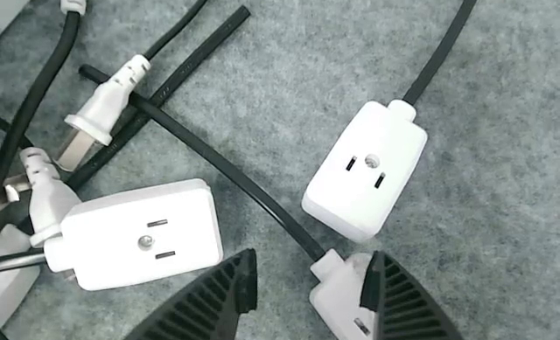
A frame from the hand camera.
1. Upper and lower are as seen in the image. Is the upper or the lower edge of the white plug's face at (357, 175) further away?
The upper edge.
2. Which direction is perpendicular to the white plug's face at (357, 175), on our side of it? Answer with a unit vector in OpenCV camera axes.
x=0.03, y=-0.32, z=-0.95
